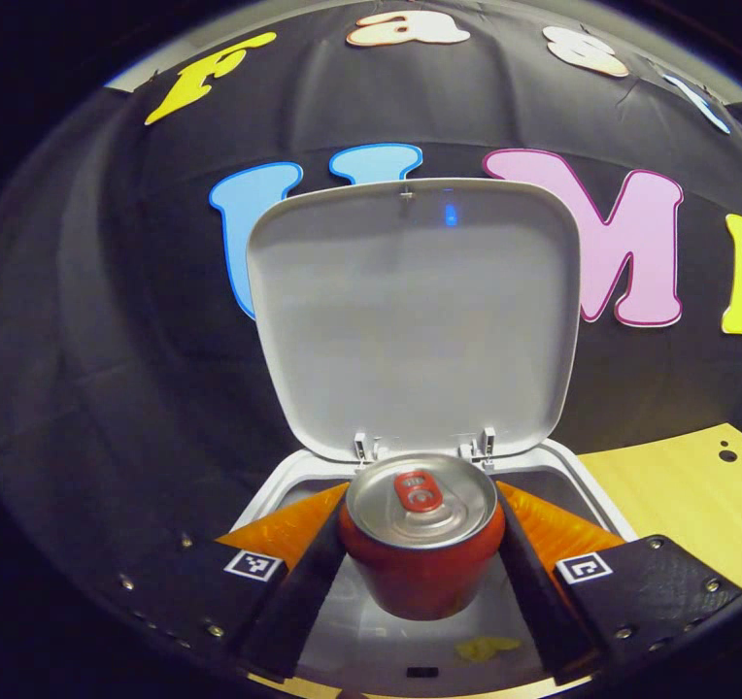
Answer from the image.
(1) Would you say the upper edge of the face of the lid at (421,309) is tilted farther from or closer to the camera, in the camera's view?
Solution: closer to the camera
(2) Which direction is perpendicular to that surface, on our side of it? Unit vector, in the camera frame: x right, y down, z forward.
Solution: x=-0.09, y=0.35, z=-0.93
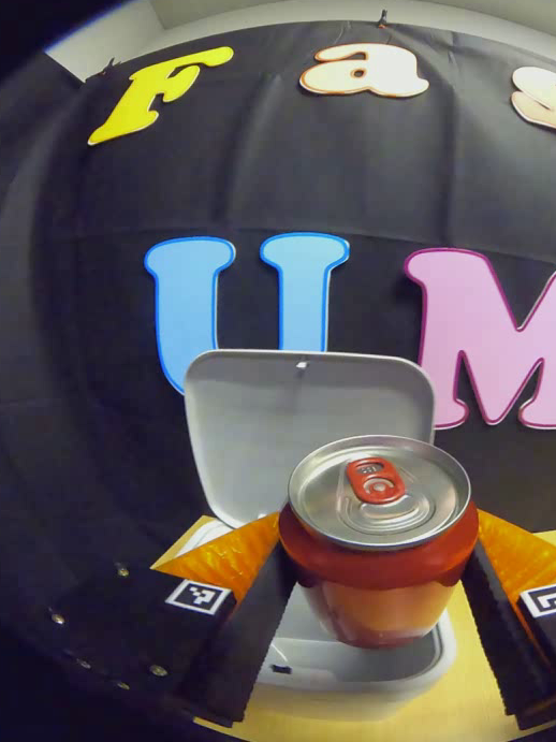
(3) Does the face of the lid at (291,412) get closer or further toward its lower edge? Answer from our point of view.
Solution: further
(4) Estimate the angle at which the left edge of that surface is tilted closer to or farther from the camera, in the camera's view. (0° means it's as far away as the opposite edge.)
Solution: farther from the camera by 8°
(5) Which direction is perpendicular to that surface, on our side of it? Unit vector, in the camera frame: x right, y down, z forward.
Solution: x=-0.17, y=0.28, z=-0.95
